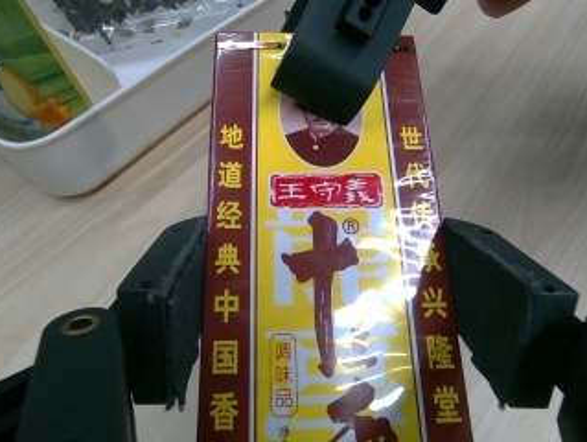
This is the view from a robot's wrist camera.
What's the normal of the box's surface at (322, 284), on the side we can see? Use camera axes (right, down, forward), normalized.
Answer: [0.07, -0.36, -0.93]
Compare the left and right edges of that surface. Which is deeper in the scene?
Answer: The right edge.
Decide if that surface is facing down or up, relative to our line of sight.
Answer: Up.
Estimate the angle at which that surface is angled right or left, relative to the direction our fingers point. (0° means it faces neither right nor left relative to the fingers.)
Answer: 5 degrees right.
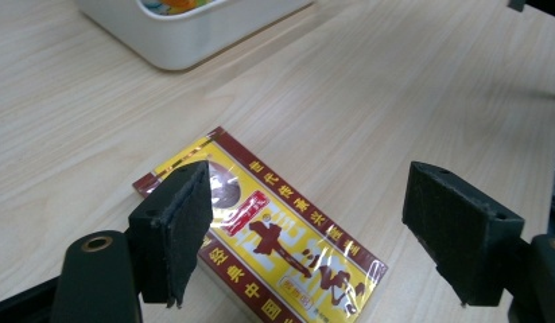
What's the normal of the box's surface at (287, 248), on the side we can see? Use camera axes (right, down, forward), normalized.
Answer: [0.15, -0.56, -0.81]
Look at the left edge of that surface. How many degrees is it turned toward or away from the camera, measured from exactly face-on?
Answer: 11 degrees toward the camera.
